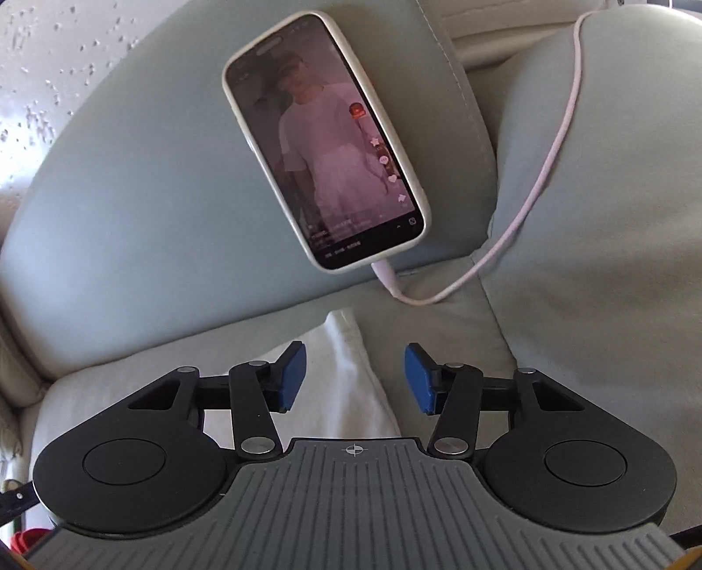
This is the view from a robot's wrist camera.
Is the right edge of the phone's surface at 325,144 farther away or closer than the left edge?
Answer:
closer
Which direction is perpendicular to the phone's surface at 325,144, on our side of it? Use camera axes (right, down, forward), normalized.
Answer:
(-0.23, 0.44, -0.87)
